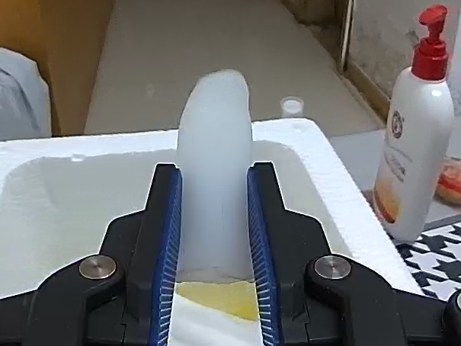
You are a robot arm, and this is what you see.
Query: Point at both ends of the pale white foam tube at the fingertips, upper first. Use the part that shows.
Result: x=220, y=71 and x=211, y=282
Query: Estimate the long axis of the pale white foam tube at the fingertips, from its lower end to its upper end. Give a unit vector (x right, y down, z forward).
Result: (0.02, -0.92, 0.40)
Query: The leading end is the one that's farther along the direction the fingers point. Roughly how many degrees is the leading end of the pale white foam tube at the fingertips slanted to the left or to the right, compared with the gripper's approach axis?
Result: 3° to the right.
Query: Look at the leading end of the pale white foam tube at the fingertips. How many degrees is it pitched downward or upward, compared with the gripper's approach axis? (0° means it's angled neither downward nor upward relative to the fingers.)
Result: 37° upward.
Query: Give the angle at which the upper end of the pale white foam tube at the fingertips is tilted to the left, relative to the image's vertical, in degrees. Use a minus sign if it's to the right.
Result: -3
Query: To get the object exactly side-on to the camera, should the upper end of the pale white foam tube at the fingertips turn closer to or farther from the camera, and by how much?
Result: Turn it 24° closer to the camera.
